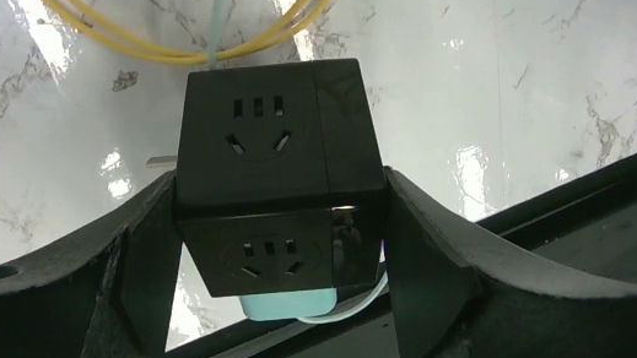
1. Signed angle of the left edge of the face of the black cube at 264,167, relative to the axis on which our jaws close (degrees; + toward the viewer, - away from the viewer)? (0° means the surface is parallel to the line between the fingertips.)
-2
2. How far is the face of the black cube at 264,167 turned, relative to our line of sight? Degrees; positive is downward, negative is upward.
-36
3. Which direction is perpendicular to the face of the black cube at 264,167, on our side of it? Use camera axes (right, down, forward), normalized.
x=0.01, y=-0.57, z=-0.82
